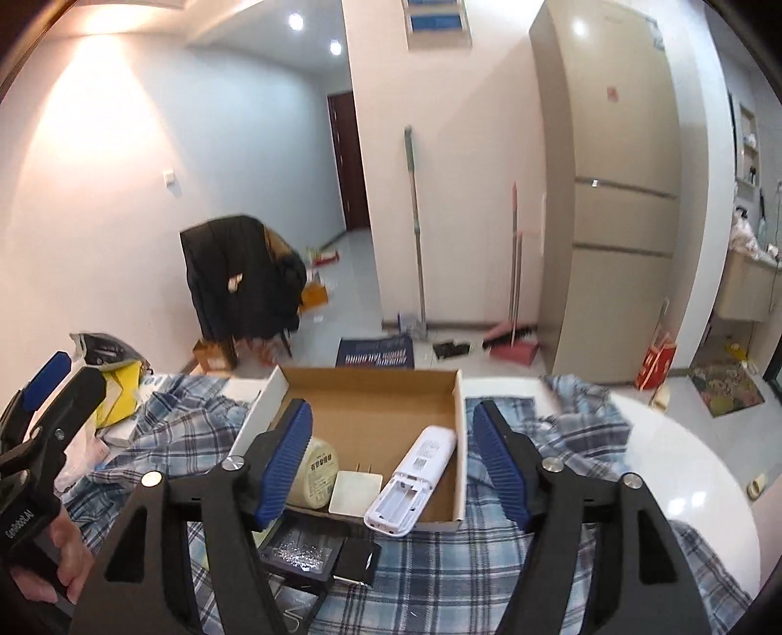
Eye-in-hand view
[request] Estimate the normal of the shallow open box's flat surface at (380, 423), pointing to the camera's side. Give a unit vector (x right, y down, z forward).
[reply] [-0.11, -0.83, -0.55]
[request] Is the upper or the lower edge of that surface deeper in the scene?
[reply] upper
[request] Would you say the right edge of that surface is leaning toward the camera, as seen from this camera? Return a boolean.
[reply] true
